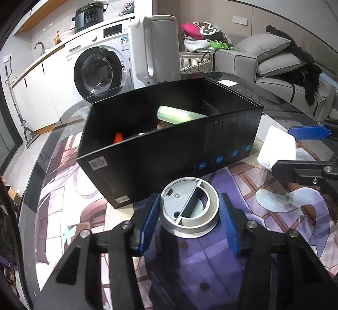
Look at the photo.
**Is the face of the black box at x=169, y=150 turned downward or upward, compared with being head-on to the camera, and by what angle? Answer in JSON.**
{"direction": "down", "degrees": 39}

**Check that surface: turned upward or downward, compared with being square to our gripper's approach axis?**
Down

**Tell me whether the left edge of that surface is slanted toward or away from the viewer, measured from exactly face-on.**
Toward

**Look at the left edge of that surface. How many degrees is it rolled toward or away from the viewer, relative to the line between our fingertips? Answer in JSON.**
{"direction": "toward", "degrees": 26}

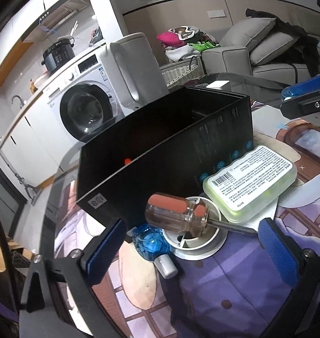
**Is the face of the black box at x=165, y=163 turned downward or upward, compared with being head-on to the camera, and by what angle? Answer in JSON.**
{"direction": "down", "degrees": 29}

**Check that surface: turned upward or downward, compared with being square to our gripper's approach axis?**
Down

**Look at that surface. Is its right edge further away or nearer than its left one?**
Further away

